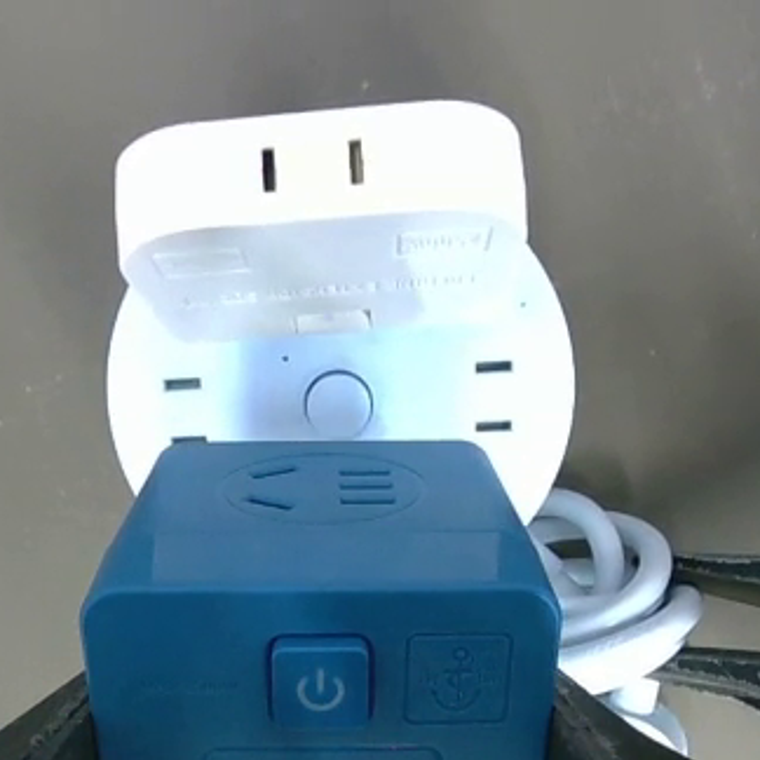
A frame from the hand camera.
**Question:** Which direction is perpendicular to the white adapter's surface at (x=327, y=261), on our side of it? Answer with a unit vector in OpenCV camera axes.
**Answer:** [0.05, 0.97, -0.26]

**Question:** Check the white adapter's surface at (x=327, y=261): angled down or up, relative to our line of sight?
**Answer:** down

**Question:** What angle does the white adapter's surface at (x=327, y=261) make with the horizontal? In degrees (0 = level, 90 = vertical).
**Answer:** 62 degrees

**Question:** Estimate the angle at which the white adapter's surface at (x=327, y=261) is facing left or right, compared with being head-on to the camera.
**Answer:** right by 6 degrees

